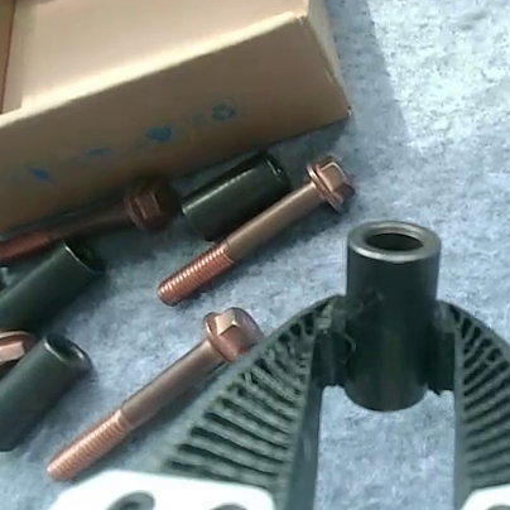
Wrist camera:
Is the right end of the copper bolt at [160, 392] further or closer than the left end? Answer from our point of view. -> closer
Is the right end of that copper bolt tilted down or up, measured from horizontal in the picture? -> up
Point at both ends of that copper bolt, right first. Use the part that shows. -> [252, 319] and [52, 478]
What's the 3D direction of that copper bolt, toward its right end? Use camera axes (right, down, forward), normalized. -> (0.74, -0.61, -0.28)
